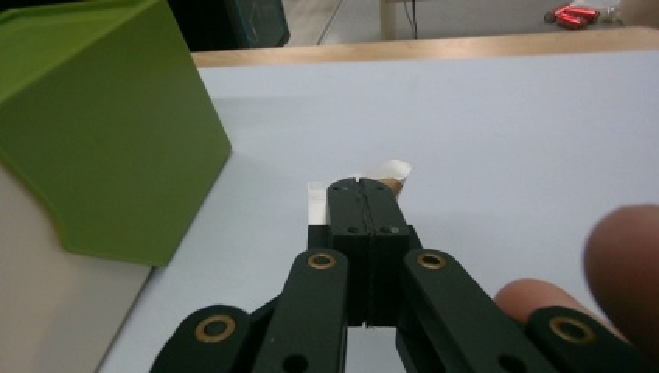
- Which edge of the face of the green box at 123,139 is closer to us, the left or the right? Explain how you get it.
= Normal (right, down, forward): [0.97, 0.03, -0.23]
Result: The left edge
